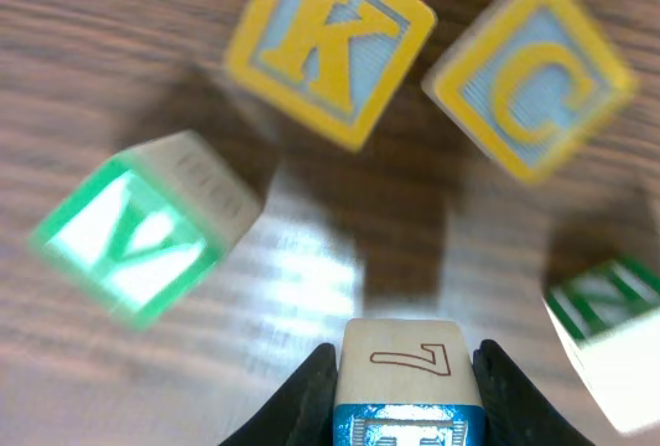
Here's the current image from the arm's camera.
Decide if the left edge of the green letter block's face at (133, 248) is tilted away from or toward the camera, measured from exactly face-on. Away
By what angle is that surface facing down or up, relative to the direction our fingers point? Up by 6°
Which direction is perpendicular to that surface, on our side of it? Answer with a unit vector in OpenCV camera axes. (-0.12, 0.35, -0.93)
